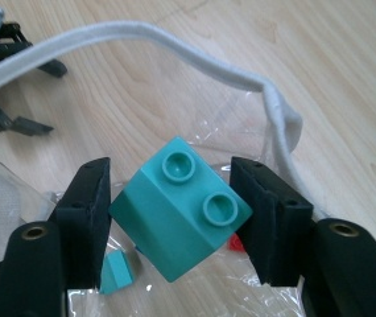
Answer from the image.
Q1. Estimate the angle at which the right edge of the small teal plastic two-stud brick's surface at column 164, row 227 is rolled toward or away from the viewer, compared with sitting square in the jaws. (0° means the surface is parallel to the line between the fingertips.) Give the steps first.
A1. Normal (right, down, forward): (-0.30, 0.24, -0.92)
Line between the fingertips: (0.99, 0.01, 0.15)
Result: 26 deg toward

